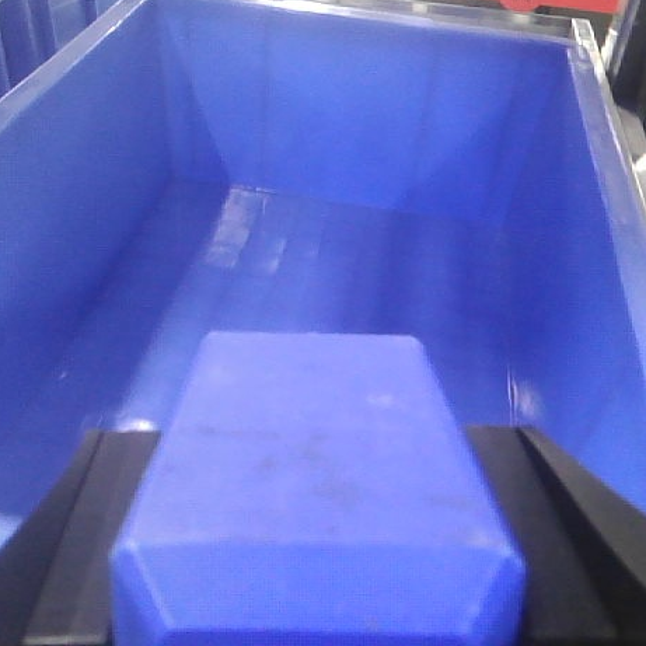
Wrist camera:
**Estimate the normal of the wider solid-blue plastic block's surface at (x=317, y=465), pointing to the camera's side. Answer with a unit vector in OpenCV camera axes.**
[0.01, -0.92, -0.40]

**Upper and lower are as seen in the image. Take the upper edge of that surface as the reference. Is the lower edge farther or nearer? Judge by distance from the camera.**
Nearer.

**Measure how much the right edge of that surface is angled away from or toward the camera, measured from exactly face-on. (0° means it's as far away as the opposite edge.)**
0 deg.

